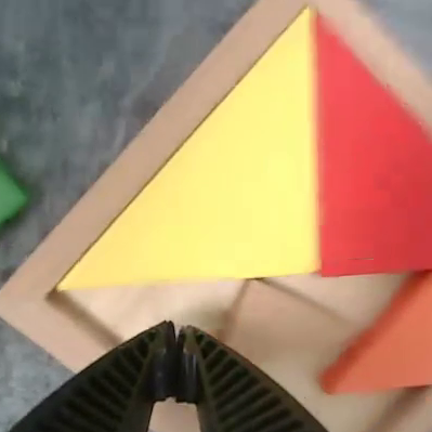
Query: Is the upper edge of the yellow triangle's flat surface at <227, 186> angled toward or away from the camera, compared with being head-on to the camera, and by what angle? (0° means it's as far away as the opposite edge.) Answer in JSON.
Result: {"direction": "toward", "degrees": 2}
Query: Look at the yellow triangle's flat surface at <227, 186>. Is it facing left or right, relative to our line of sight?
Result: right
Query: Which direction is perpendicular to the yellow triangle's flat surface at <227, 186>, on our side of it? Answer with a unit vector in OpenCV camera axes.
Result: (0.19, 0.08, -0.98)
